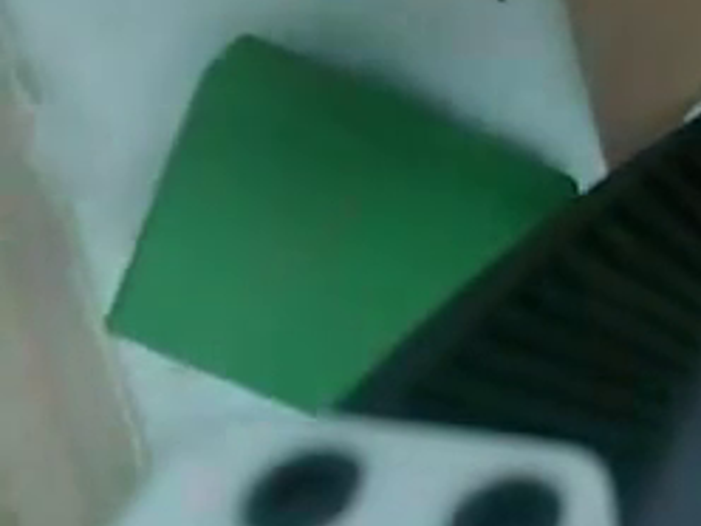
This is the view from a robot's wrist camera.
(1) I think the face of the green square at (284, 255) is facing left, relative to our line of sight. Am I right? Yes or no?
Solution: Yes.
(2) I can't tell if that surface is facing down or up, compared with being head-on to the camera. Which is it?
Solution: Down.
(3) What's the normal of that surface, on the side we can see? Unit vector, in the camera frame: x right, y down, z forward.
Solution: x=-0.38, y=0.64, z=-0.67
